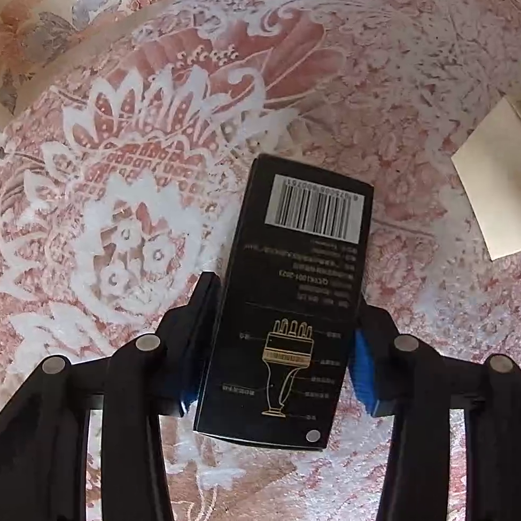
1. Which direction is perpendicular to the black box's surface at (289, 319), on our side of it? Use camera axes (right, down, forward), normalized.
[0.05, -0.11, -0.99]
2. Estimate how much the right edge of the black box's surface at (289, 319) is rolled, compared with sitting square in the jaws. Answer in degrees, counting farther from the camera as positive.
4
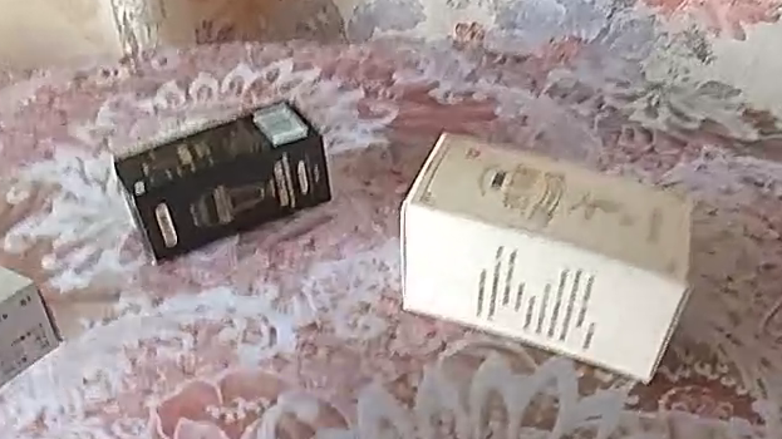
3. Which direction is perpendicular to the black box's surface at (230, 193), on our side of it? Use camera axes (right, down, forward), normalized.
[0.45, 0.51, -0.73]
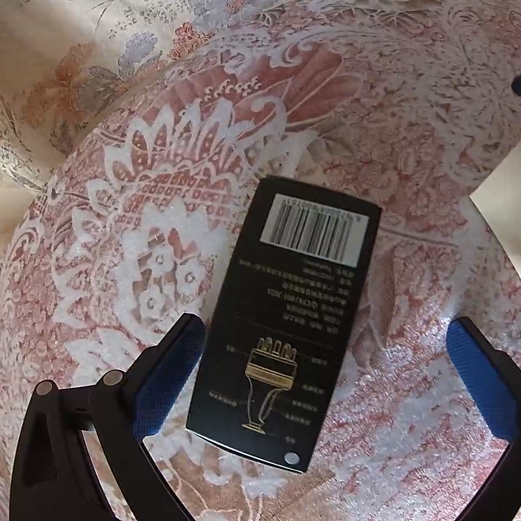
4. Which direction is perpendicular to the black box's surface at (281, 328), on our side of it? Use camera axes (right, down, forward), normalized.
[-0.24, -0.18, -0.95]
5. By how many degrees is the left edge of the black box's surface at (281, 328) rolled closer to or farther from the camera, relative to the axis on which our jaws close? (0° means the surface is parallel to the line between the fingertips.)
3 degrees farther from the camera.
